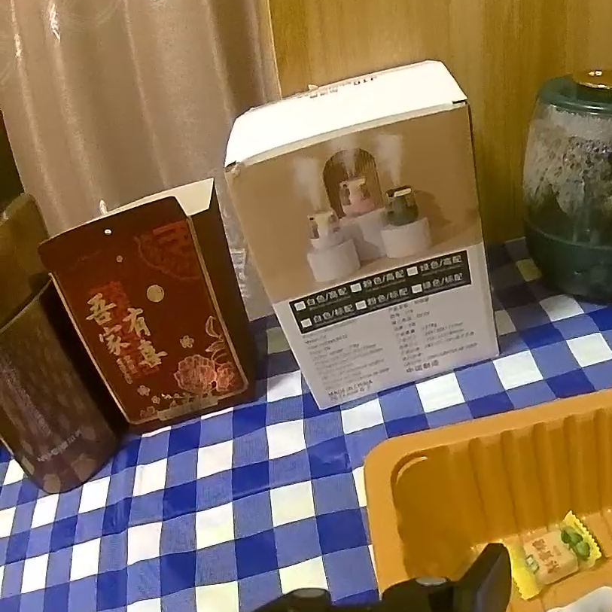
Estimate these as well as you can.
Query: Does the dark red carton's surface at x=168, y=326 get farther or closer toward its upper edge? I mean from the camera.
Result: closer
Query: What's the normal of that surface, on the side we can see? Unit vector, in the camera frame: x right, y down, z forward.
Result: x=0.05, y=0.53, z=-0.85
